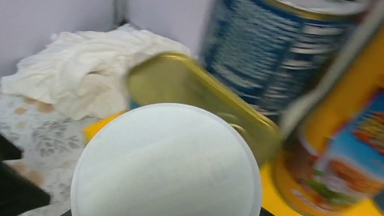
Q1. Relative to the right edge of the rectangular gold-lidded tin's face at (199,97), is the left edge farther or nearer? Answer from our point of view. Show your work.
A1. Normal (right, down, forward): (0.20, -0.64, -0.74)
Result: Nearer.

